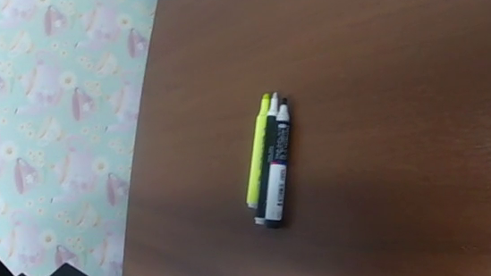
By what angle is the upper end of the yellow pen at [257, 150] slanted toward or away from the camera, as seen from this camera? away by 6 deg
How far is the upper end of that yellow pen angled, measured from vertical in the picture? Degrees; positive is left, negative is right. -7
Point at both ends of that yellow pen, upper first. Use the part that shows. [264, 93] and [250, 208]
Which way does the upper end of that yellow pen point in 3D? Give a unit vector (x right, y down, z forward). (0.13, -0.98, 0.13)
